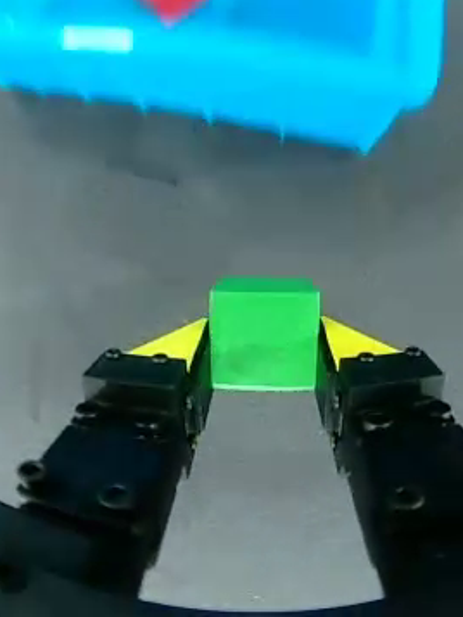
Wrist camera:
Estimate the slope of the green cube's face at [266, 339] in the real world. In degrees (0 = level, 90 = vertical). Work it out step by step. Normal (right, down, forward): (-0.16, 0.20, -0.97)
Up: (-0.14, 0.15, -0.98)
Result: 3 deg
